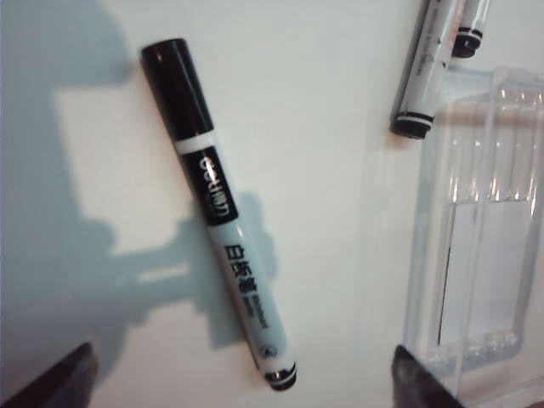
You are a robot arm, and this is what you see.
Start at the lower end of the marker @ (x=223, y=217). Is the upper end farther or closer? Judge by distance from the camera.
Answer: closer
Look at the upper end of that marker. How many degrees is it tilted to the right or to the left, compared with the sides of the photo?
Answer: 20° to the left
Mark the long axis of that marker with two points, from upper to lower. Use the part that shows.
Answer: (x=158, y=43) and (x=286, y=389)
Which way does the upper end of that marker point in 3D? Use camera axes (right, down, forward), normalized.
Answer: x=-0.30, y=-0.91, z=-0.27
